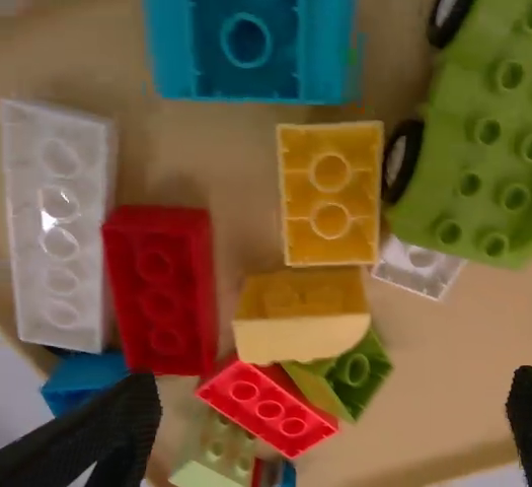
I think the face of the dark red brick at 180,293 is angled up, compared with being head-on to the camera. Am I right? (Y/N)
N
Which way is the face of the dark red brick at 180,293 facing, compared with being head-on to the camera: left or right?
Left
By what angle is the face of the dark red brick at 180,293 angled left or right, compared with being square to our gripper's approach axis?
Right by 4°
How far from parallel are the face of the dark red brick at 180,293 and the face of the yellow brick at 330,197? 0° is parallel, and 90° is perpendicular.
1°
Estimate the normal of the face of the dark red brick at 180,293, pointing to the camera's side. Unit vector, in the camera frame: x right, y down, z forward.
x=-0.08, y=0.37, z=-0.93
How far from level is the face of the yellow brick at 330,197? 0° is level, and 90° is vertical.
3°
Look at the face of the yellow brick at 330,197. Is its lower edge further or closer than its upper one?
Further
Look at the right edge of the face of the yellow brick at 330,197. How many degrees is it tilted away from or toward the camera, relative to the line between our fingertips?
Away by 4°
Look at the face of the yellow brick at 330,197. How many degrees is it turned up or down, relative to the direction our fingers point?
Up by 3°
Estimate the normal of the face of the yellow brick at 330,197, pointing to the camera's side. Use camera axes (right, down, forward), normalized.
x=-0.09, y=0.39, z=-0.92
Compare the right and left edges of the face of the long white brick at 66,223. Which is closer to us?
Right
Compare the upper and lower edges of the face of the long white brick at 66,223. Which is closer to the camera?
Upper
